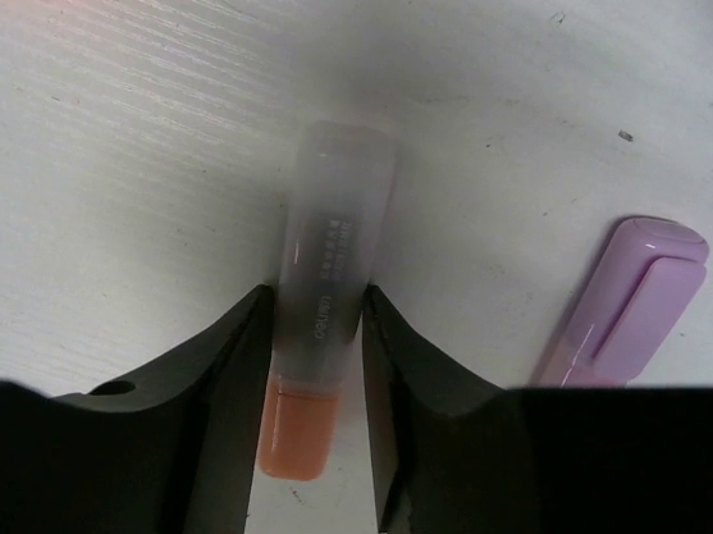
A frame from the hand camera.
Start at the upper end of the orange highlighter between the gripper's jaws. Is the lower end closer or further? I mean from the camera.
Further
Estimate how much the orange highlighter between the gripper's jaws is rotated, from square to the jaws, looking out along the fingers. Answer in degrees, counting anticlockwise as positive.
-11
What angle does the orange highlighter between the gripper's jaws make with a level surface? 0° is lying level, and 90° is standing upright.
7 deg
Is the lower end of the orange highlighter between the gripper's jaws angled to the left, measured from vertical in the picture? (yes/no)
Yes
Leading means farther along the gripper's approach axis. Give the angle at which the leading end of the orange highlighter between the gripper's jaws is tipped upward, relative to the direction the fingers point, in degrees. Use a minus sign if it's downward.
62
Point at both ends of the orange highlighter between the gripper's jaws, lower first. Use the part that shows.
(286, 478) and (353, 125)
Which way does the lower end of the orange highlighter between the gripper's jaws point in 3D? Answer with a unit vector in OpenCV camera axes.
[-0.19, 0.89, 0.42]
